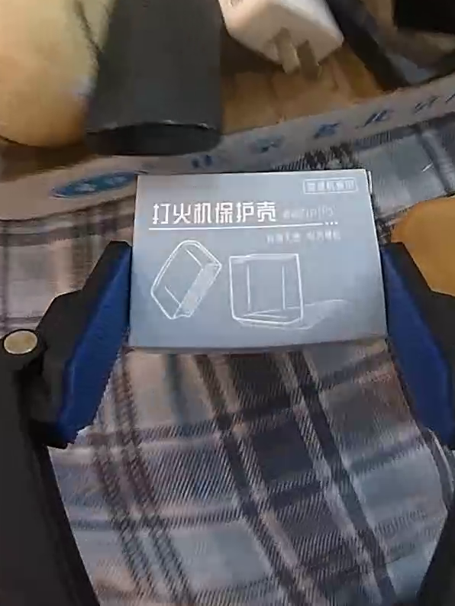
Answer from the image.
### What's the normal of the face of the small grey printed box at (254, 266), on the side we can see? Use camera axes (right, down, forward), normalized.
[-0.02, -0.21, -0.98]

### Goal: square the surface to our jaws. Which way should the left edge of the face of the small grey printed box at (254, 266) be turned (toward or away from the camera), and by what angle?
turn it 1 degree away from the camera

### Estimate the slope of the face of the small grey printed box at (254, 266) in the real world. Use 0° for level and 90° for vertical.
5 degrees

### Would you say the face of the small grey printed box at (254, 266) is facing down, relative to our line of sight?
no

